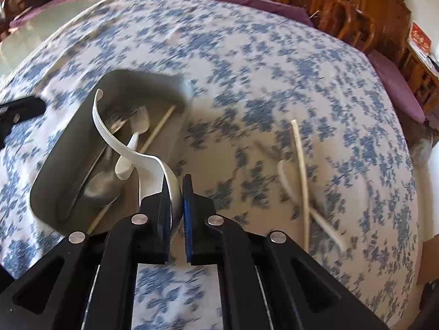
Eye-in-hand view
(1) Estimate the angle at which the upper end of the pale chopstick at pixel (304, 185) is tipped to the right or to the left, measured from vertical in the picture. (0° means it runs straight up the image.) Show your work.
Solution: Ends: upper (293, 119); lower (305, 252)
Result: 5 deg to the left
